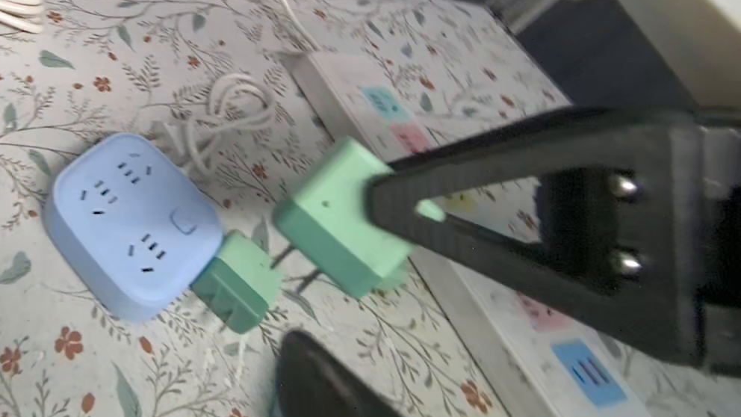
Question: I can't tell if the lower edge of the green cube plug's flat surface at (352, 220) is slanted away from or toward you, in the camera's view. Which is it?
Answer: Away.

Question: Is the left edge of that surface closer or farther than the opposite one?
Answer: Closer.

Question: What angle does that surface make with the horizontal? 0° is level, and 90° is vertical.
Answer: 53°.

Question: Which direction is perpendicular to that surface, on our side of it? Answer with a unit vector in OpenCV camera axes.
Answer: [0.17, 0.15, -0.97]

